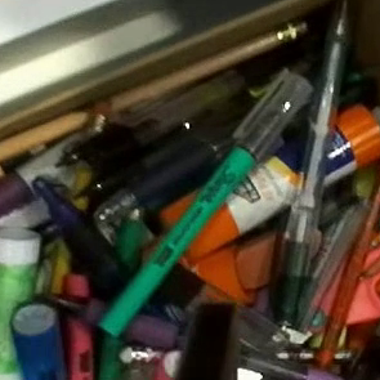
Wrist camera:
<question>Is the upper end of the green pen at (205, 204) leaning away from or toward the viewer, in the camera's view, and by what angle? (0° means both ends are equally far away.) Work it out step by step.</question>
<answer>Ends: upper (303, 77); lower (106, 333)
Axis, lower to upper (right, down, forward): [0.60, -0.78, 0.19]
Result: Away by 11°.</answer>
